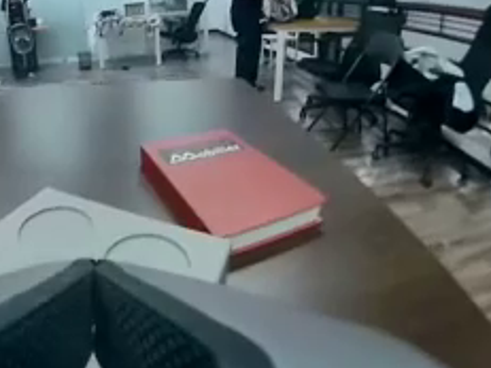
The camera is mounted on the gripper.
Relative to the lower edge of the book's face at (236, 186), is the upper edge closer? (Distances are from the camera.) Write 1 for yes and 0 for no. 0
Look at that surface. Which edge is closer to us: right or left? left
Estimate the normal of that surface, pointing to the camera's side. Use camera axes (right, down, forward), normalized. [0.13, -0.84, -0.52]
